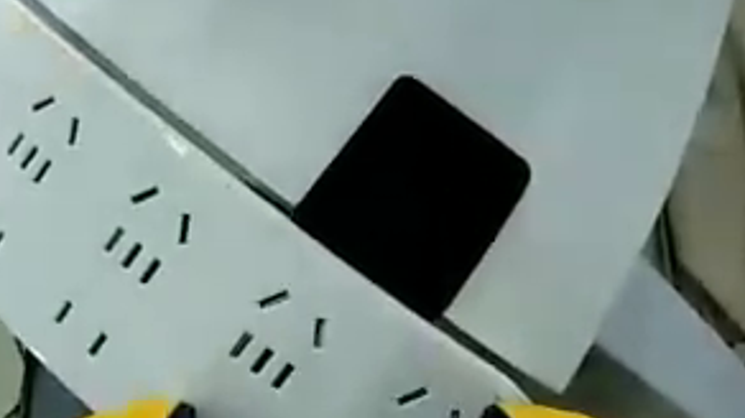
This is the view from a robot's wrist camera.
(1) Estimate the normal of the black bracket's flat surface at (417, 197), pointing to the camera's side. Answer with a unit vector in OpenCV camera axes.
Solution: x=0.13, y=-0.15, z=-0.98
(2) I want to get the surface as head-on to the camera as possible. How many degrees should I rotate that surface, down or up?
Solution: turn it 10 degrees down
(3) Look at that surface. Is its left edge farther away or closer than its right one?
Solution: closer
